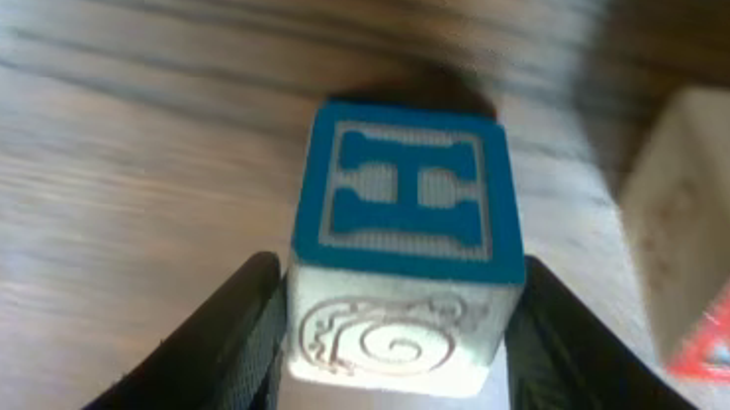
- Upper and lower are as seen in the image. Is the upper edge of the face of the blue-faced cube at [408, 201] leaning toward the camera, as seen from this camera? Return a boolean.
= false
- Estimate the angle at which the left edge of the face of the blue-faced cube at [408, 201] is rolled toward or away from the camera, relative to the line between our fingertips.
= toward by 7°
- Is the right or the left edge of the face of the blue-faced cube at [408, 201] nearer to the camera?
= left
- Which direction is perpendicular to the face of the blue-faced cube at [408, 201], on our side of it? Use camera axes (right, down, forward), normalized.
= (0.09, -0.56, -0.82)
